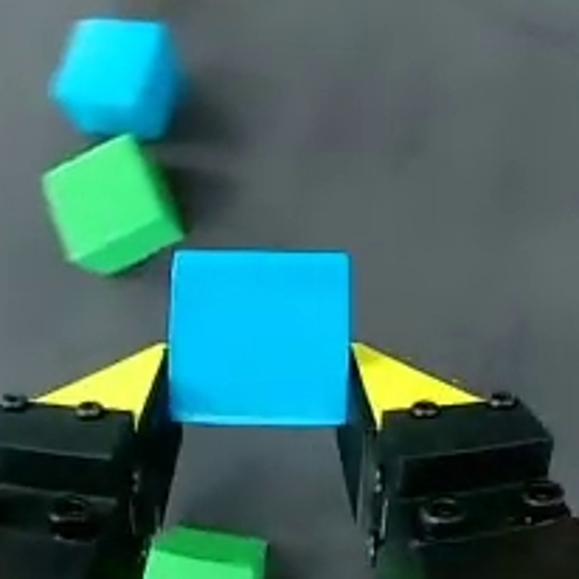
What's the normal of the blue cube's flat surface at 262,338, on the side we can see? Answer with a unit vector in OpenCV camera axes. [0.02, -0.21, -0.98]
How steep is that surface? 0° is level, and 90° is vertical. 7 degrees
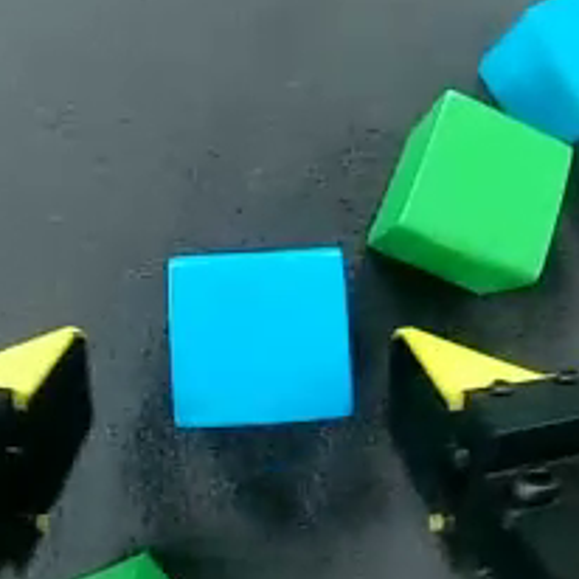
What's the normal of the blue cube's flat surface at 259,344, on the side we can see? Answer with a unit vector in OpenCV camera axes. [0.02, -0.05, -1.00]
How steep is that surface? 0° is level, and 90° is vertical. 4 degrees
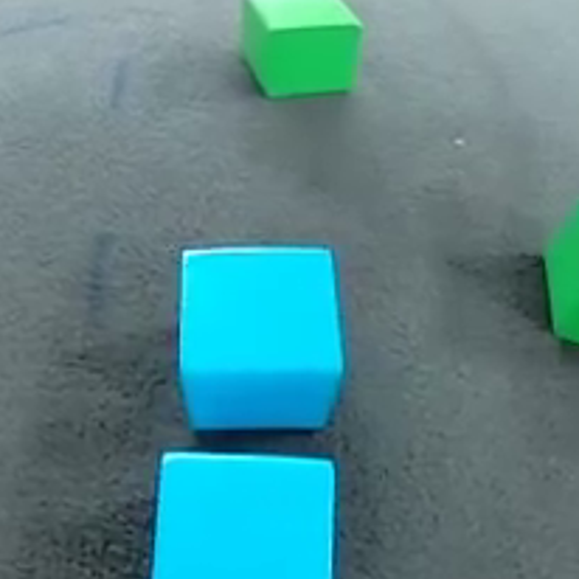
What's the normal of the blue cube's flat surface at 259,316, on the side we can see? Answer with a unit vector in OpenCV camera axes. [0.09, -0.59, -0.81]
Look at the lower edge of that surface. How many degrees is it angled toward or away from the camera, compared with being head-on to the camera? Toward by 33 degrees
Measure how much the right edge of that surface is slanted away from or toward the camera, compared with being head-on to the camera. Away by 3 degrees
